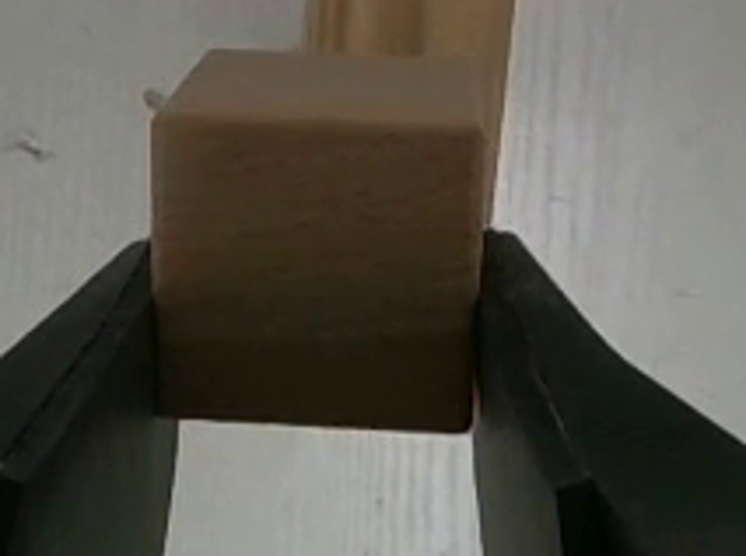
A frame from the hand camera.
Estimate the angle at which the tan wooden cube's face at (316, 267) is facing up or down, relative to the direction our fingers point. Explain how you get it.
Normal (right, down, forward): x=0.02, y=0.30, z=-0.96
Fingers: x=0.00, y=-0.85, z=0.53
Result: 41° up
